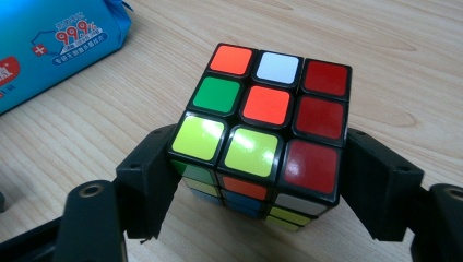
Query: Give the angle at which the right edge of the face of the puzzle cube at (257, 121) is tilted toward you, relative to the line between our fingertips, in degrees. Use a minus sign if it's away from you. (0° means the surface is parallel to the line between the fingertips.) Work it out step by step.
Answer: Normal (right, down, forward): [-0.08, -0.46, -0.88]
Line between the fingertips: [1.00, 0.01, 0.01]
Result: 5
